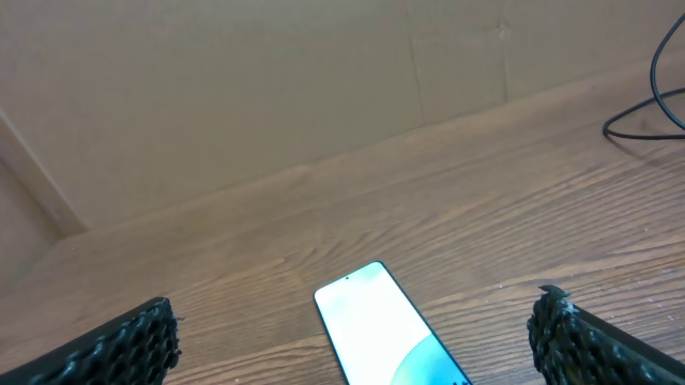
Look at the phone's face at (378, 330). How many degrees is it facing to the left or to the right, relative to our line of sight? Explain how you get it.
Normal (right, down, forward): (-0.30, -0.82, -0.49)
Result: left by 17 degrees
